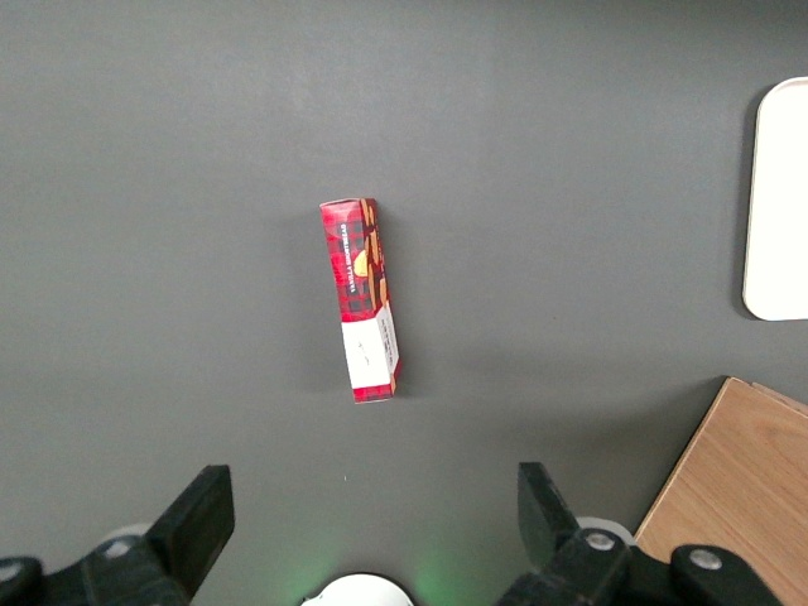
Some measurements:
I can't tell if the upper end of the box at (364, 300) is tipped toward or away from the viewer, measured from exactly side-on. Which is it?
toward

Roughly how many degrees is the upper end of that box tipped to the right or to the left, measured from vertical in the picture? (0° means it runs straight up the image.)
left by 8°

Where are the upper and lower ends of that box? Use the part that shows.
(349, 198) and (378, 400)

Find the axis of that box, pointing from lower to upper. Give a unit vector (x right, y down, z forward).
(-0.13, -0.98, -0.18)

